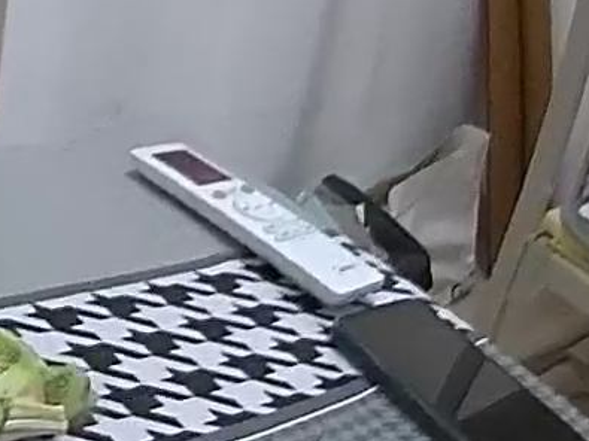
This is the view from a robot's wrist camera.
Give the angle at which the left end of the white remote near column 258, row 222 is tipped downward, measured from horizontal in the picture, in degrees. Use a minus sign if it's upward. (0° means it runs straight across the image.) -33
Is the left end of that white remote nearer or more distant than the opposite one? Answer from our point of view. More distant.
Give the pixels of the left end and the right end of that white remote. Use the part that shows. column 136, row 145 and column 378, row 301
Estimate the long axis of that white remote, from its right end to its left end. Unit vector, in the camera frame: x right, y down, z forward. [-0.75, -0.45, 0.49]
